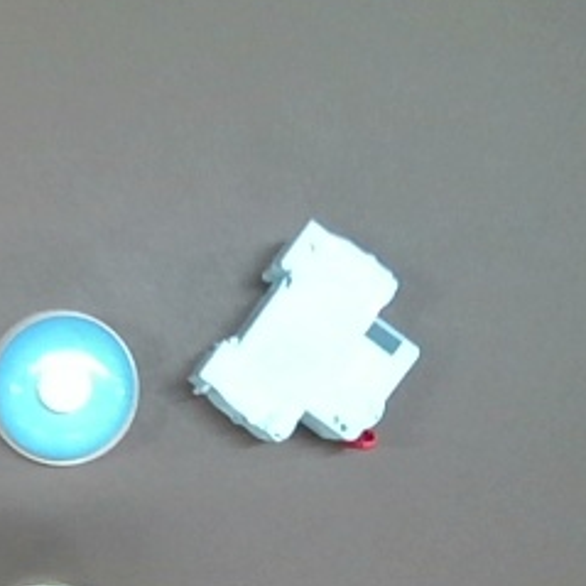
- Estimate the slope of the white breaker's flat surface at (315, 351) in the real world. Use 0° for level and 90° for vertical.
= 1°
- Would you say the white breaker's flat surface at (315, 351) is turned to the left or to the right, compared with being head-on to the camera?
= right
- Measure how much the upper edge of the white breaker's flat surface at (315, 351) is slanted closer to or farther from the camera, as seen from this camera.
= farther by 4°
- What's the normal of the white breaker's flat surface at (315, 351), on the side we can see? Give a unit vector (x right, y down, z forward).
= x=0.24, y=-0.12, z=-0.96
